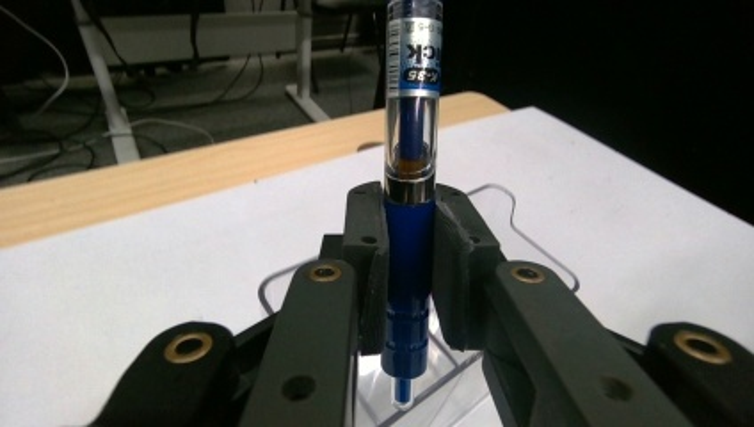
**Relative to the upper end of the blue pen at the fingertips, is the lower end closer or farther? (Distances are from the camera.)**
Farther

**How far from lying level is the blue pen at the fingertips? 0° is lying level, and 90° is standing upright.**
57°

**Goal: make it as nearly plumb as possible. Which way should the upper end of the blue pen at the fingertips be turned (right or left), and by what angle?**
Turn it right by 16°

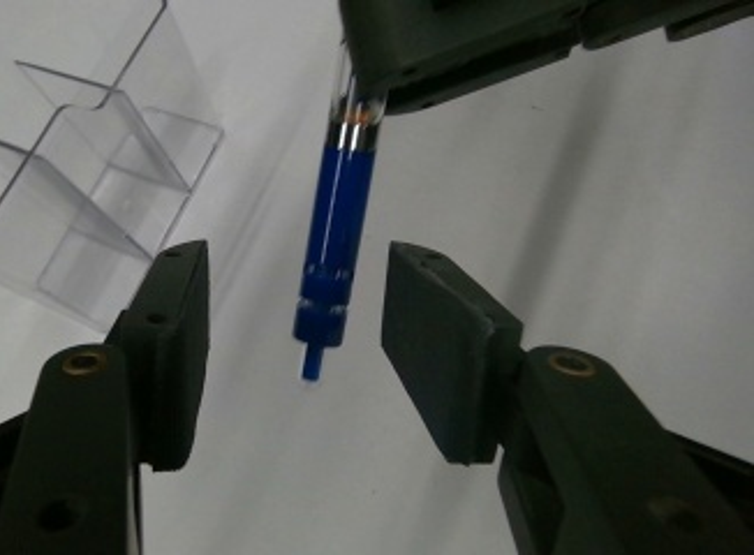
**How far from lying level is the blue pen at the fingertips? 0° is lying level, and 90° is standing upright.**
24°

